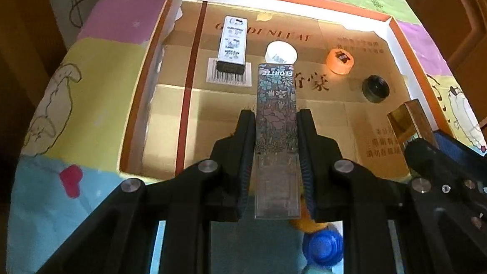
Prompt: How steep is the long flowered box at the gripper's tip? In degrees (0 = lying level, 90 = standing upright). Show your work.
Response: Ends: upper 277,63; lower 276,220
Axis, lower to upper (right, down, forward): [0.06, -0.96, 0.28]
Up: [0.16, -0.43, -0.89]
Result: 10°

